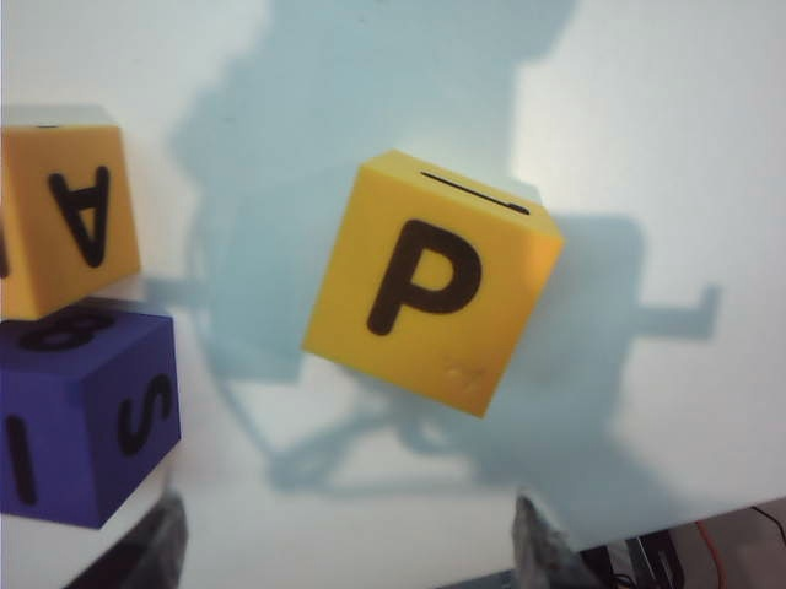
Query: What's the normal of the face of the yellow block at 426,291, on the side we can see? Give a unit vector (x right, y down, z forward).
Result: x=-0.15, y=0.29, z=-0.95
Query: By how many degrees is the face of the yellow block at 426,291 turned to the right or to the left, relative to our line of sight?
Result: To the left by 6°.
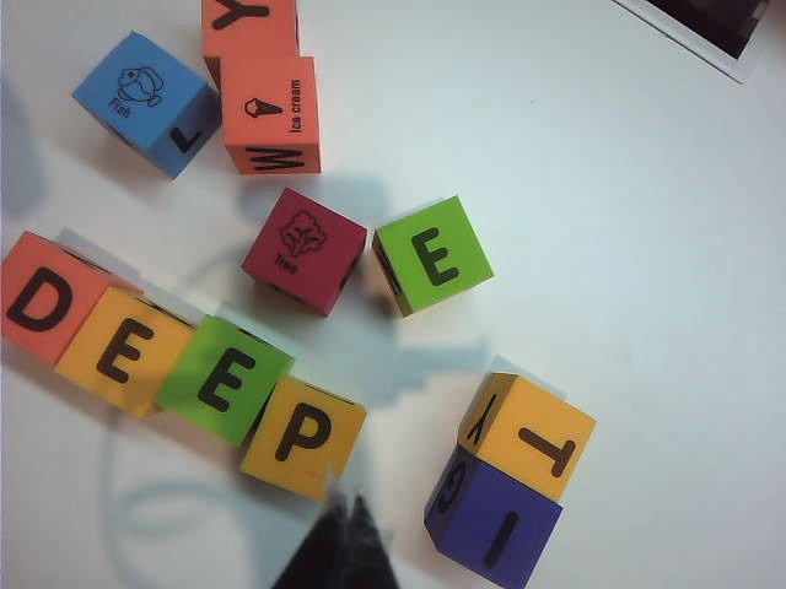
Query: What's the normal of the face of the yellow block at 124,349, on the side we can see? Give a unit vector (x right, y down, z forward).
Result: x=0.10, y=-0.11, z=-0.99
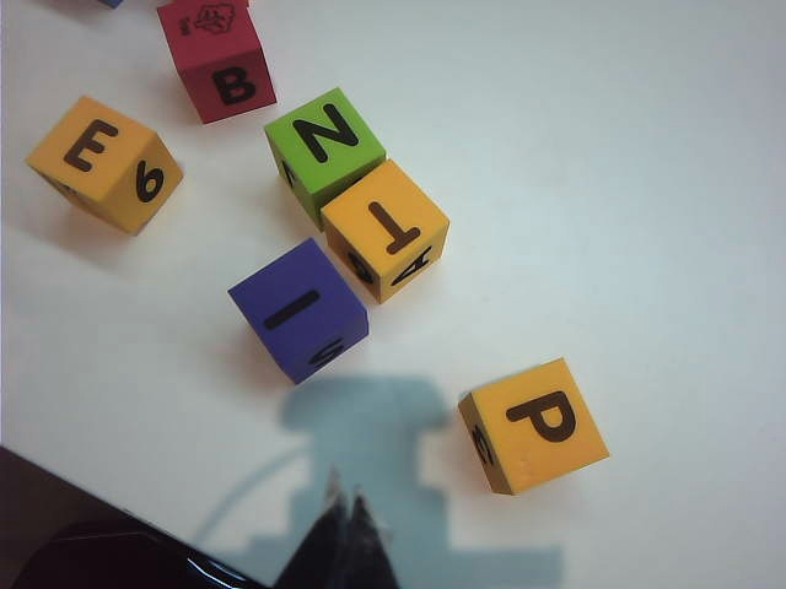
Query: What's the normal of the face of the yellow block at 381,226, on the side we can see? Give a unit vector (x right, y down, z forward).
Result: x=0.02, y=-0.31, z=-0.95
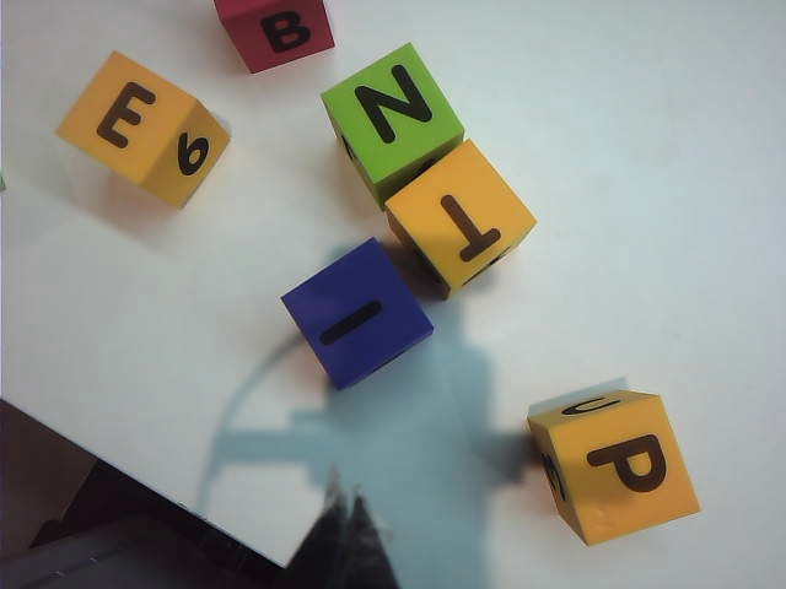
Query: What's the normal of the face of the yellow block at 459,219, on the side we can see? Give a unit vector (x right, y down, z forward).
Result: x=-0.05, y=-0.12, z=-0.99
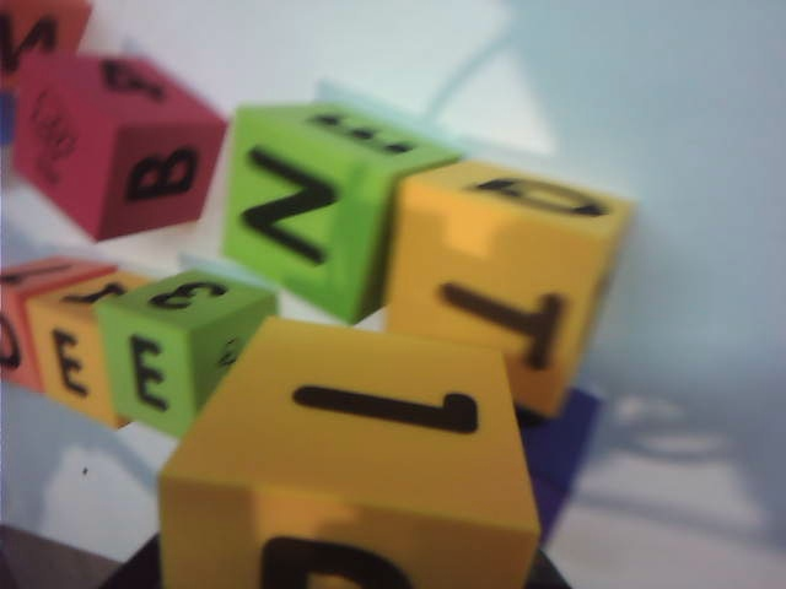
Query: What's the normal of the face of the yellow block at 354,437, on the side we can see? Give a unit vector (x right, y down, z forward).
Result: x=0.12, y=-0.92, z=-0.37
